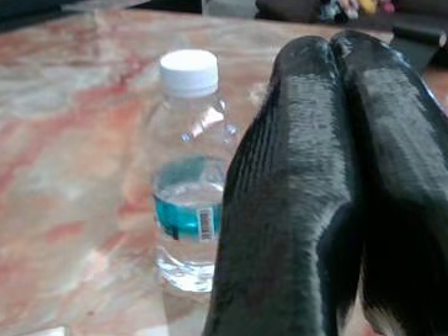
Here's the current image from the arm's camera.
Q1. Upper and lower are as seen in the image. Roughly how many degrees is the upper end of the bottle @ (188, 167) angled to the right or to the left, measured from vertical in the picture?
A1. 2° to the right

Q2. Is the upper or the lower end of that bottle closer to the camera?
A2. The upper end

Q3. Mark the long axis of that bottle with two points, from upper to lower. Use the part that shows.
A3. (191, 50) and (184, 292)

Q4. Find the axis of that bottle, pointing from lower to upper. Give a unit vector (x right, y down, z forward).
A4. (0.04, -0.93, -0.37)

